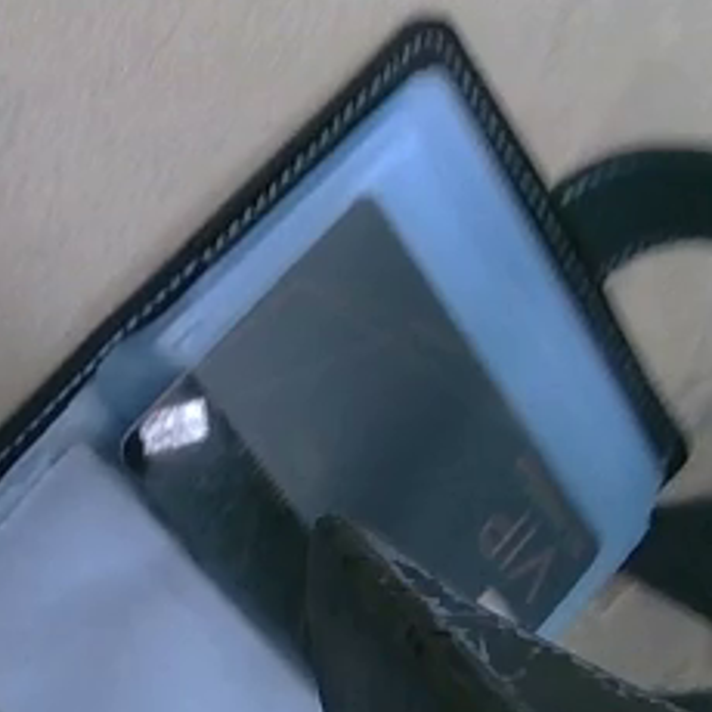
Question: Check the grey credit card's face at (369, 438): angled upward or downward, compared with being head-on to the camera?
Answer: Down.

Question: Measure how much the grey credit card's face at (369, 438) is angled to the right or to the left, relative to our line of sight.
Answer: Right by 37°.

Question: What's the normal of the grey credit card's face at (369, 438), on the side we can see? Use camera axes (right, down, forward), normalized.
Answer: [0.59, 0.14, -0.80]

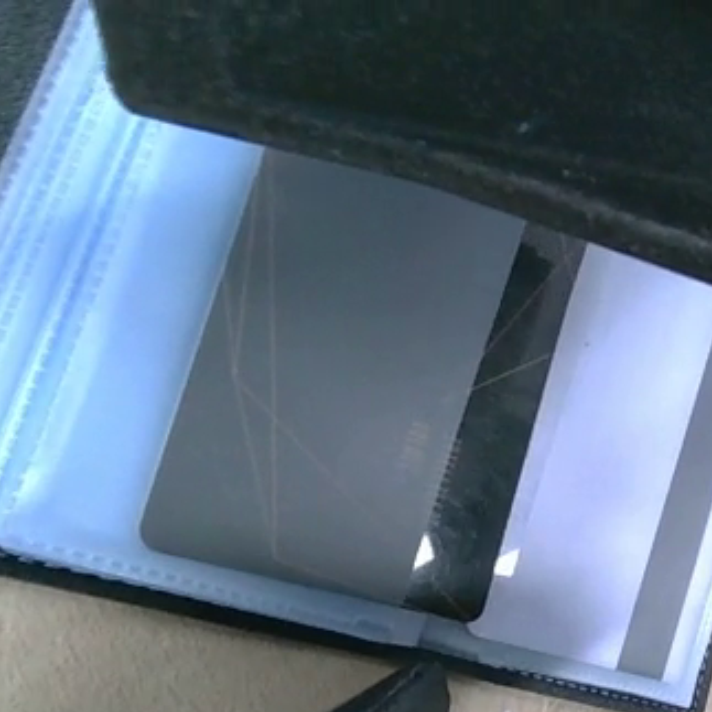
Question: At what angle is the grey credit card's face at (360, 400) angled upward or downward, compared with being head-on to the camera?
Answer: Up by 1°.

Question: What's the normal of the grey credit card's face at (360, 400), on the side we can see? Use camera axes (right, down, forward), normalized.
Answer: [0.44, -0.05, -0.90]

